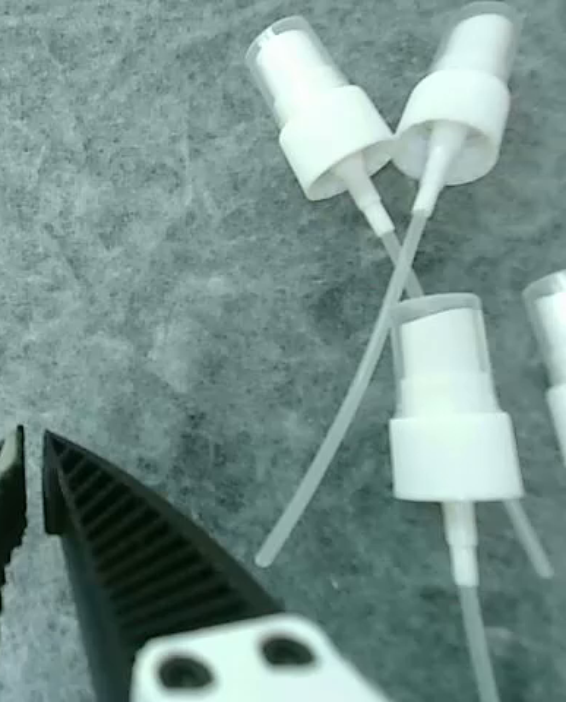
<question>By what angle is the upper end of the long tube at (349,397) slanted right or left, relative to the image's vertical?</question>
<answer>24 degrees right</answer>
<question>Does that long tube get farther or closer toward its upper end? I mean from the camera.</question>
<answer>farther</answer>
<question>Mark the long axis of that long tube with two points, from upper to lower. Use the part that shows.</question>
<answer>(431,214) and (272,572)</answer>
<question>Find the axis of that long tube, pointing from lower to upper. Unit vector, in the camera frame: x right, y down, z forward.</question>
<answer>(0.39, -0.86, 0.31)</answer>
